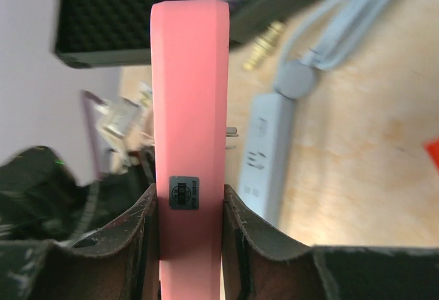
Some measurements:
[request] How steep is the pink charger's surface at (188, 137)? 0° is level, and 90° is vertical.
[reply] 56 deg
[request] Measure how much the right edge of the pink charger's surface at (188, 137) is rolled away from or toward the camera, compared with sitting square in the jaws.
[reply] 1 deg toward the camera
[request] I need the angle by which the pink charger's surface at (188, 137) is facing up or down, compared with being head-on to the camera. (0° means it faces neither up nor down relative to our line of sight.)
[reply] 12 deg down
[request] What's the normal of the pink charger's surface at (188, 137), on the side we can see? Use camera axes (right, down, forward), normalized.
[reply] x=0.06, y=0.25, z=-0.97
